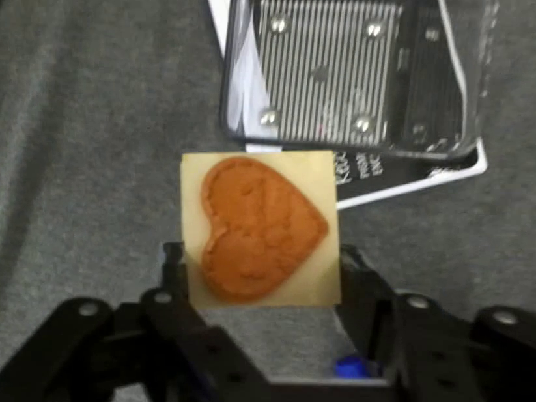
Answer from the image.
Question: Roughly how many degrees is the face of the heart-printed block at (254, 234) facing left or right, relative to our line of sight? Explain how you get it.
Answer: Normal (right, down, forward): (0.23, -0.11, -0.97)
Result: 12° right

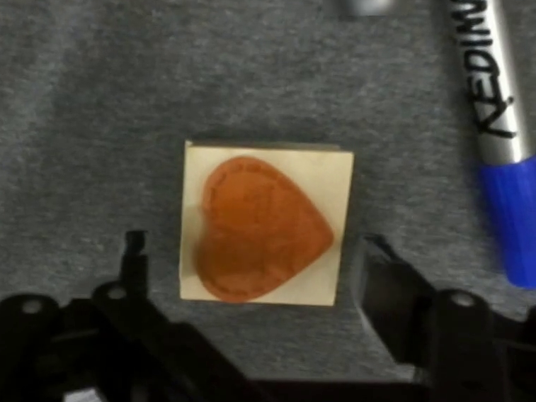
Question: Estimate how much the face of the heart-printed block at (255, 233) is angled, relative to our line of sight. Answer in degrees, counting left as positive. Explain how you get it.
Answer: Normal (right, down, forward): (0.13, 0.23, -0.96)
Result: -6

